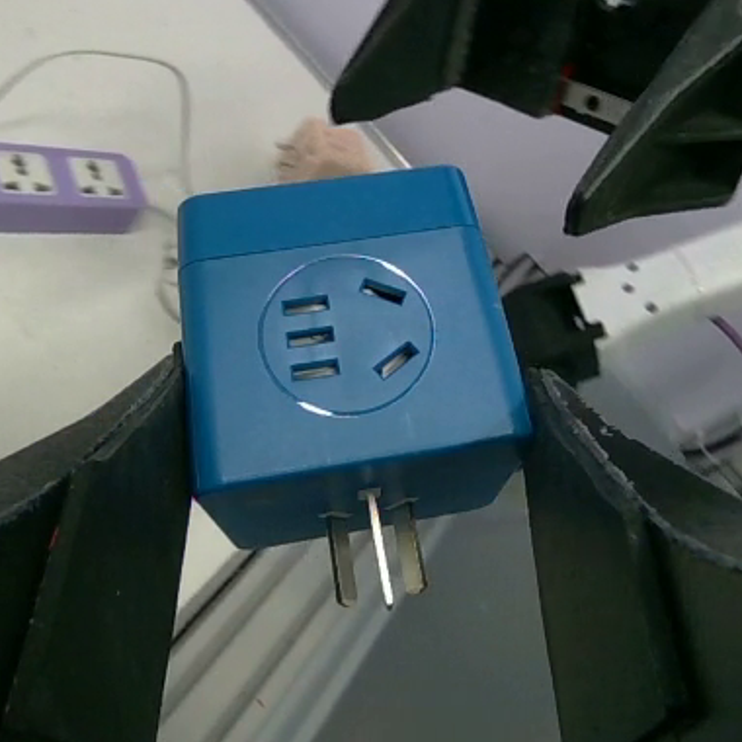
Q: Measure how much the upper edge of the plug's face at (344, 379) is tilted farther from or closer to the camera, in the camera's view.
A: farther by 22°
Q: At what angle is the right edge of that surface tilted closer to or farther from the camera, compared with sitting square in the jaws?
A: farther by 2°
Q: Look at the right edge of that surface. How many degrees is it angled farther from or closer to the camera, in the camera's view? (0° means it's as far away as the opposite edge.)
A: closer by 2°
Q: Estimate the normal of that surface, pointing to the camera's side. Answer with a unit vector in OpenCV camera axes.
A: [0.01, -0.38, -0.92]
